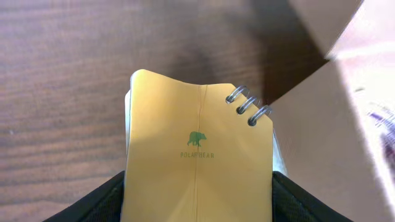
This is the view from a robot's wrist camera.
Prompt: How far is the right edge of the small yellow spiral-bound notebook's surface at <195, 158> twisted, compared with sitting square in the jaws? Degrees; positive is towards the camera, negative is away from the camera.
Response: -7

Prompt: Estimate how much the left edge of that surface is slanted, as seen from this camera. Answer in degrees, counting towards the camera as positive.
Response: 6

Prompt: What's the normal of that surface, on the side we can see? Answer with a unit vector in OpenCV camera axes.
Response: x=0.12, y=-0.22, z=-0.97

